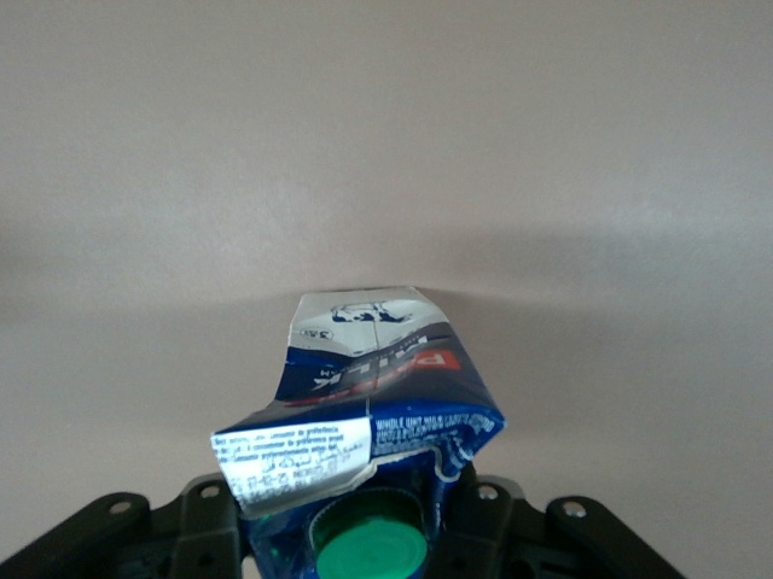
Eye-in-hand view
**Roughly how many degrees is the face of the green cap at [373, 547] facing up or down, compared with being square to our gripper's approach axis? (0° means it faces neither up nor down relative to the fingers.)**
18 deg down

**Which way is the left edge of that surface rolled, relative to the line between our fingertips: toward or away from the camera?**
toward

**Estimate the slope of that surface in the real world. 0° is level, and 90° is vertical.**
19 deg

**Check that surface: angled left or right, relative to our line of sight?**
right

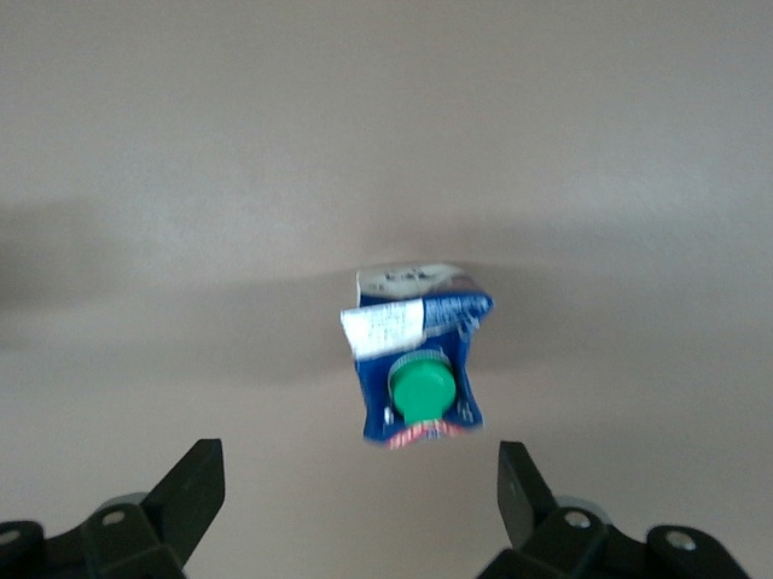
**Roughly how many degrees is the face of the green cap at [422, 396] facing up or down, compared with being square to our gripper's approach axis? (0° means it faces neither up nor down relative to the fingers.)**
20 deg down

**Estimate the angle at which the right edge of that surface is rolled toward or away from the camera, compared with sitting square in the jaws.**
4 deg away

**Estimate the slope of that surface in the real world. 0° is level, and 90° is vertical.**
18 deg

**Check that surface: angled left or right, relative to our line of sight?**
right

